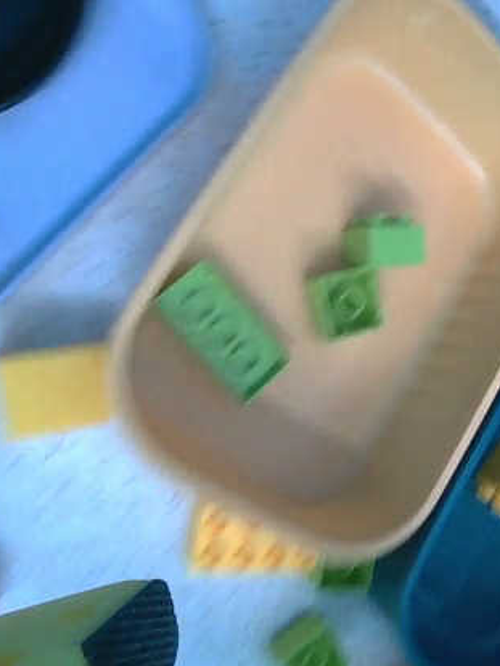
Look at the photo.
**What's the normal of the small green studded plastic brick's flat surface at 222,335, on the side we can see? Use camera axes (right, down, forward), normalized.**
[0.25, 0.08, -0.97]

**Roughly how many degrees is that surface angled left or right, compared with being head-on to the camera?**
right by 12 degrees

